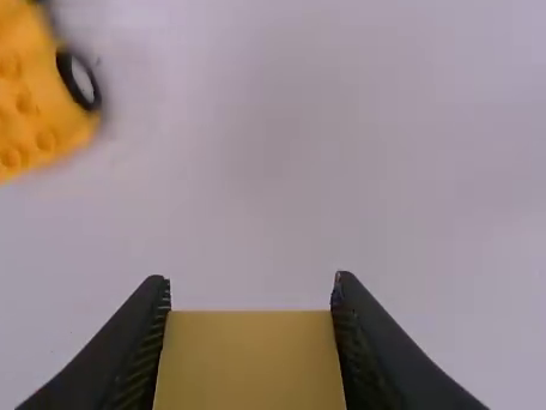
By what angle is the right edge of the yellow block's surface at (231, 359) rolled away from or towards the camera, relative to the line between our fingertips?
3° away

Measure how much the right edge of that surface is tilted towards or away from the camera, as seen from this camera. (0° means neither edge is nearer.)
1° away

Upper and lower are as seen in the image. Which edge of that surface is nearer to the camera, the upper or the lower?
lower

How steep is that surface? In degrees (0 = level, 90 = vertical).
58°

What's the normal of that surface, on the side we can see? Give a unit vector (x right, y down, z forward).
(0.08, -0.61, -0.78)

